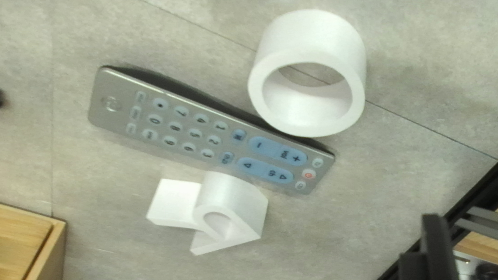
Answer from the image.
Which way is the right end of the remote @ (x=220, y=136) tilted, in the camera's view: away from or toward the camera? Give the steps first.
Ends: right (x=326, y=180); left (x=93, y=83)
Axis, left to right (right, down, forward): [0.90, 0.38, 0.20]
Result: Away from the camera.
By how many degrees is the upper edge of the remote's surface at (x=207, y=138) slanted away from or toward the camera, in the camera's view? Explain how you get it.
Normal (right, down, forward): [-0.11, 0.67, -0.73]
Result: 43 degrees toward the camera.
